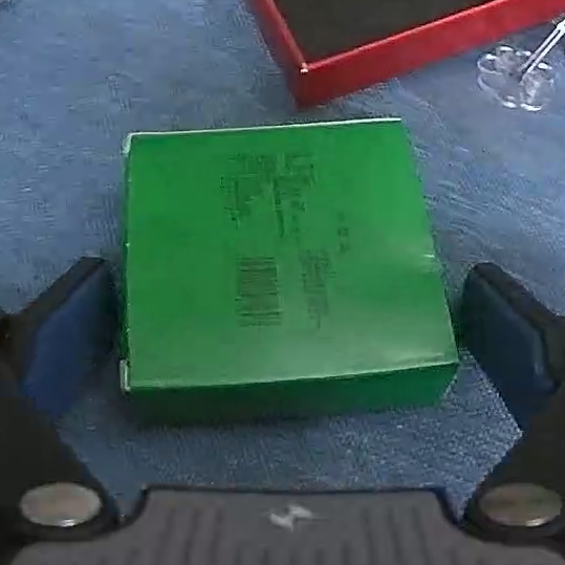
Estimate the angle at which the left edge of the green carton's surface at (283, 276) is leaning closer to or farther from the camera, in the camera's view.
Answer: Closer to the camera by 2 degrees.
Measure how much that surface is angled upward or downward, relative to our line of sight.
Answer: Upward by 28 degrees.
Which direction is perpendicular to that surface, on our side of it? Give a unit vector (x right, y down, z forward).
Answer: x=0.03, y=-0.46, z=-0.89
